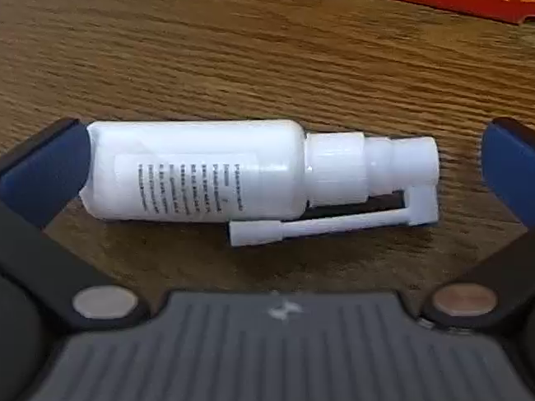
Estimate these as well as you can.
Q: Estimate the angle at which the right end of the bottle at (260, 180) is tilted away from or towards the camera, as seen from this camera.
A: away by 4 deg
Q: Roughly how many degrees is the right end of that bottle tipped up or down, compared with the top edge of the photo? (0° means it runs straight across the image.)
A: down by 4 deg
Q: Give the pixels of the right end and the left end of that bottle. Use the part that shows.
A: (439, 186) and (82, 161)
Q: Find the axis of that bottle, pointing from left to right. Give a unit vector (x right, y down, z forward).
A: (0.99, 0.07, 0.08)
